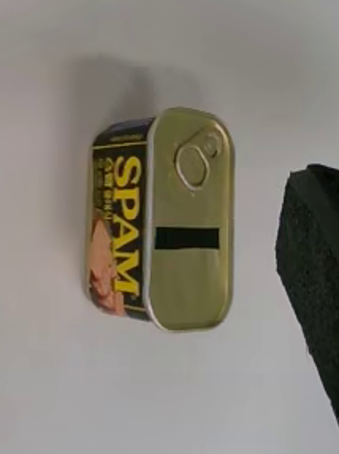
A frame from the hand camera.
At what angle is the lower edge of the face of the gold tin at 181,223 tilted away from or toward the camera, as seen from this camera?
Away from the camera by 3°.

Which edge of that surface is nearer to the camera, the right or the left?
The left edge.

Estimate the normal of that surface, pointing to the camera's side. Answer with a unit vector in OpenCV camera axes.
(0.64, 0.05, -0.77)

